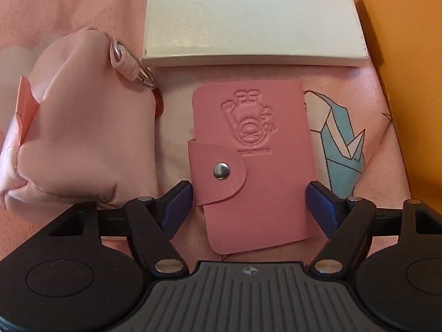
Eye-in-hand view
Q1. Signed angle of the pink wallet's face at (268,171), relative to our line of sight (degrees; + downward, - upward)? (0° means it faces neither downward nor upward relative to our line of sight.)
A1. -2

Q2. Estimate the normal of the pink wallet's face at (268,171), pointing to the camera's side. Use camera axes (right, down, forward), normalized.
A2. x=0.06, y=-0.05, z=-1.00

